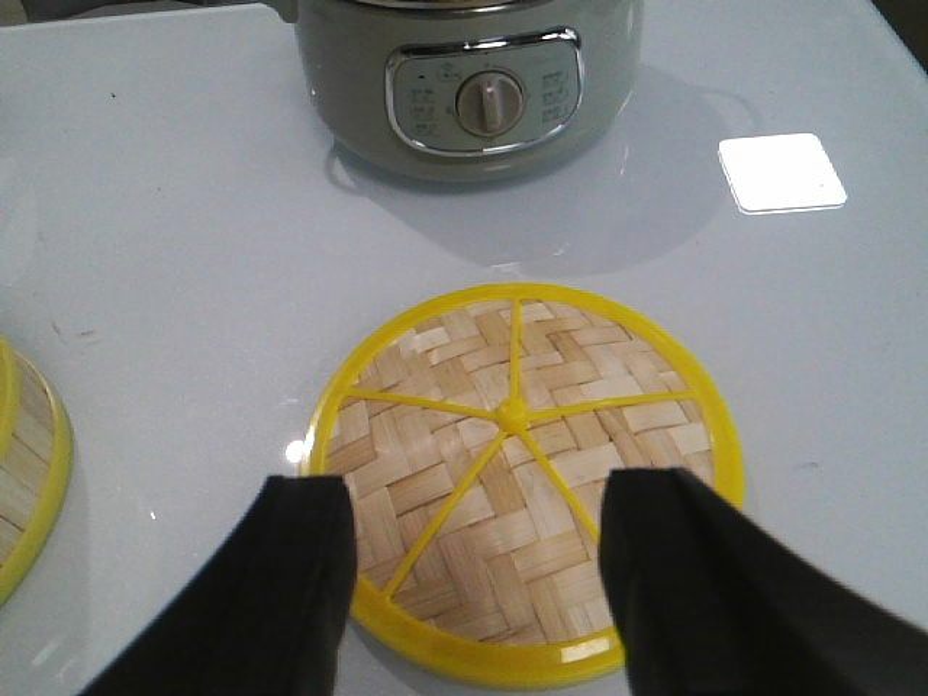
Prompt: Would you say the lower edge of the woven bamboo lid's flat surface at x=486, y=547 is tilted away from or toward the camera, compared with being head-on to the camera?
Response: toward

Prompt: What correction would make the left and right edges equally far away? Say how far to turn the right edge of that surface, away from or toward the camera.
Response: turn it 6° away from the camera

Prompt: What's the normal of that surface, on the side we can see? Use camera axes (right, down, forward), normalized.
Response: x=-0.13, y=-0.43, z=-0.89

